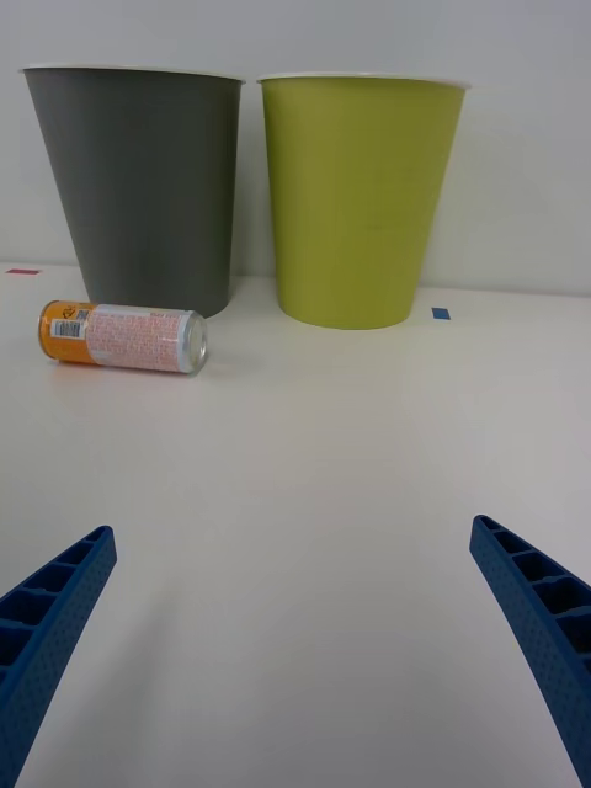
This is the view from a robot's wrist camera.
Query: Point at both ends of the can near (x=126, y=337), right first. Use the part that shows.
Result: (x=206, y=346) and (x=38, y=328)
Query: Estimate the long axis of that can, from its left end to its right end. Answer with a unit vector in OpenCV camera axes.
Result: [0.99, 0.11, -0.12]
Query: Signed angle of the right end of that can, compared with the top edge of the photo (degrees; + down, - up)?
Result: 6
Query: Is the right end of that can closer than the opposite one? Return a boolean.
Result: True
